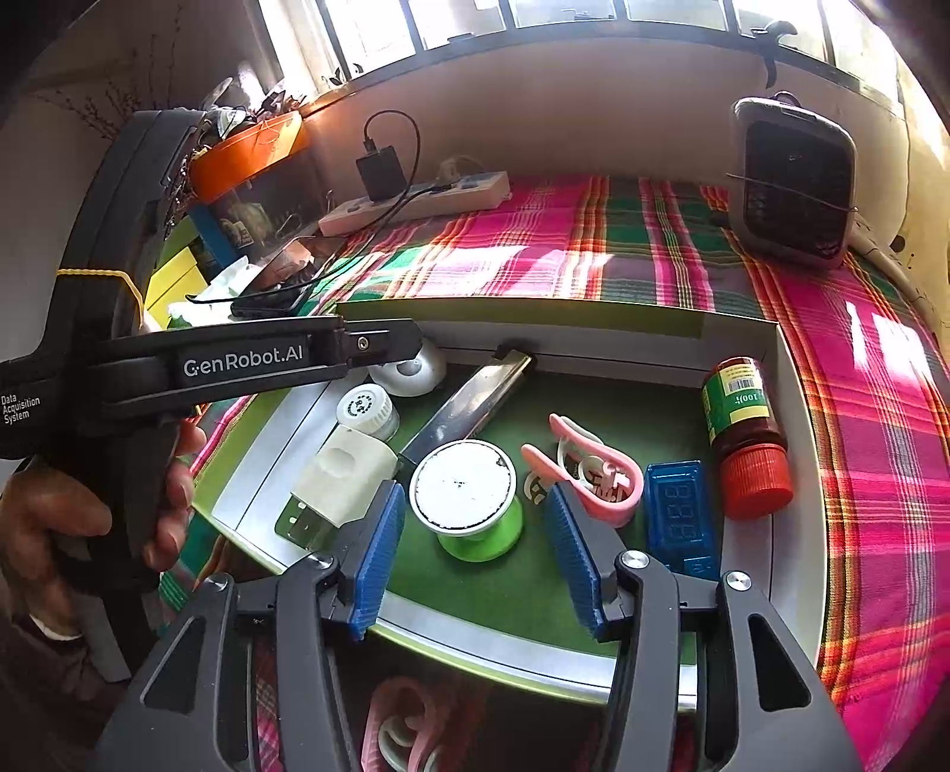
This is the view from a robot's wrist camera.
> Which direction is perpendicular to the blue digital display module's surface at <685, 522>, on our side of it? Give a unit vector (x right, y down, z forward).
x=-0.30, y=-0.66, z=-0.69
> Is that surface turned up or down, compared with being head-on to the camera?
Up
